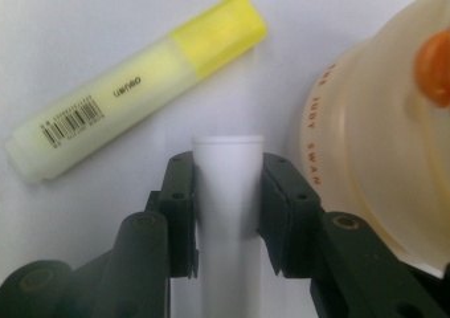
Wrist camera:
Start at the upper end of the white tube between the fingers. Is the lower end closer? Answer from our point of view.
Nope
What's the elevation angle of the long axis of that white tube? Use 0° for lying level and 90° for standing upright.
13 degrees
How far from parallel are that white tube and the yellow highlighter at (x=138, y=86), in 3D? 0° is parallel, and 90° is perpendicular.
60 degrees
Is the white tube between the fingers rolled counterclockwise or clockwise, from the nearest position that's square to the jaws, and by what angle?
CCW by 4 degrees
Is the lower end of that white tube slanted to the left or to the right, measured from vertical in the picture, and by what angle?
Right by 3 degrees
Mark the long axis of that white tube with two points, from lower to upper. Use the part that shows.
(x=233, y=317) and (x=224, y=136)
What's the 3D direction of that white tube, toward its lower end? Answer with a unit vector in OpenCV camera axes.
[0.05, 0.99, 0.14]
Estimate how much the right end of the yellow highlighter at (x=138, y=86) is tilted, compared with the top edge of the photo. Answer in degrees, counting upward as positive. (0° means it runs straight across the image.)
32
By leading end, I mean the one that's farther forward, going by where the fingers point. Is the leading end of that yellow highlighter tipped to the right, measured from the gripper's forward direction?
Yep
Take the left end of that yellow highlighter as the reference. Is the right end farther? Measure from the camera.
Yep
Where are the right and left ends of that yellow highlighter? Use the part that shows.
(x=258, y=10) and (x=13, y=166)
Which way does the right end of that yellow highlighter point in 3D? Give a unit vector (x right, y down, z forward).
[0.79, -0.57, 0.23]
